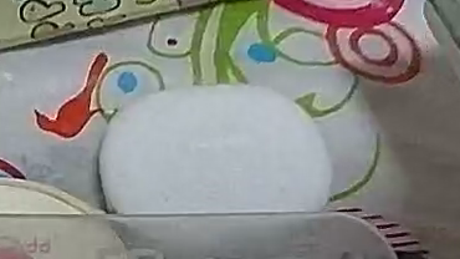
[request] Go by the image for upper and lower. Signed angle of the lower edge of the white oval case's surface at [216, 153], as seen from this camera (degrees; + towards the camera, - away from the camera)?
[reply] 37
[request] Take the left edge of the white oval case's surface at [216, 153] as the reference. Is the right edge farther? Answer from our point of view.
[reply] yes
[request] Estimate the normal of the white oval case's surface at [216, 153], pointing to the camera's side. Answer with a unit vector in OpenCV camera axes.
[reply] (0.13, -0.62, -0.77)
